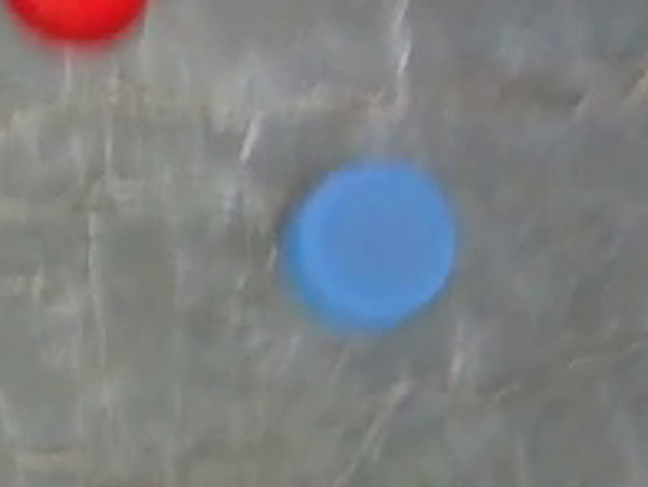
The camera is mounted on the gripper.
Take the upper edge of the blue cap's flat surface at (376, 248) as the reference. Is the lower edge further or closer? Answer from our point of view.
closer
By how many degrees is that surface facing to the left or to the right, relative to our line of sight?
right by 18 deg
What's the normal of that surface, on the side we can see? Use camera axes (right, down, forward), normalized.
[0.26, -0.30, -0.92]
